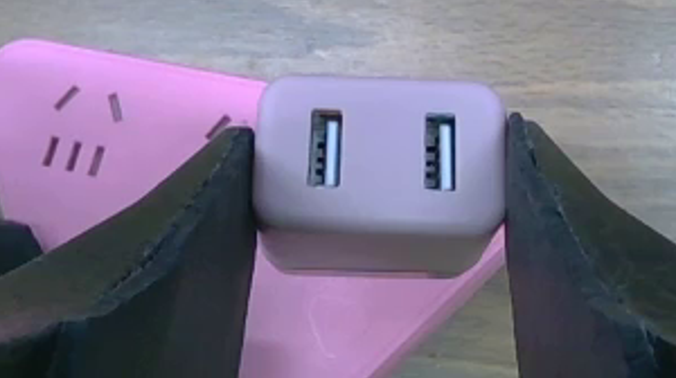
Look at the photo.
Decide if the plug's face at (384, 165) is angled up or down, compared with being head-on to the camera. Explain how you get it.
Normal (right, down, forward): [-0.05, -0.17, -0.98]
Result: up

